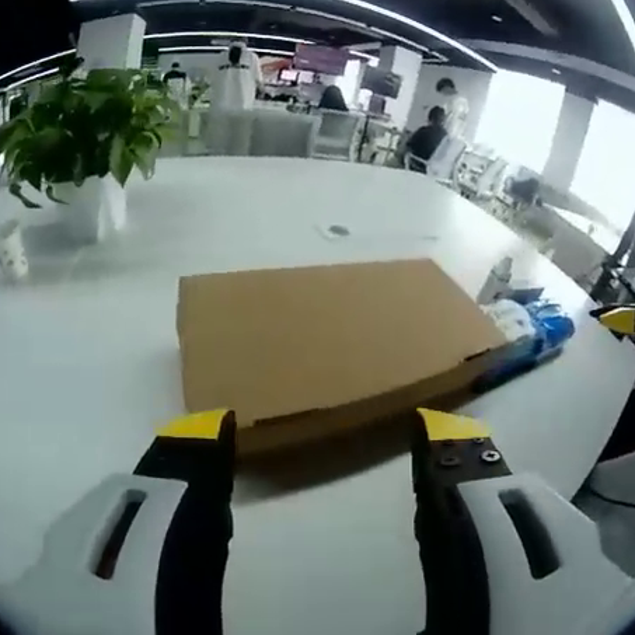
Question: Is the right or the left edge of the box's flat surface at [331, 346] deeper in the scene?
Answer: The right edge.

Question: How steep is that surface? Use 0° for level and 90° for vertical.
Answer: 3 degrees.

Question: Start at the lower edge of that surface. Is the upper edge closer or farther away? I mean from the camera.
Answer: Farther away.

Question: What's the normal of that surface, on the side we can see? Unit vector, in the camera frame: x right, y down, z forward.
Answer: (0.13, -0.69, -0.72)

